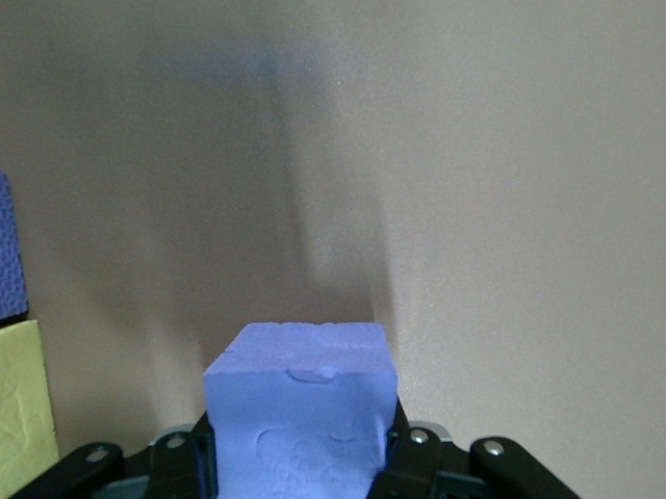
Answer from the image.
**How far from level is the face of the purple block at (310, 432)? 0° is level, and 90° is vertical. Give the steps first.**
Normal (right, down, forward): [0.00, 0.07, -1.00]
Up: [0.08, 0.03, -1.00]
Result: 5 degrees

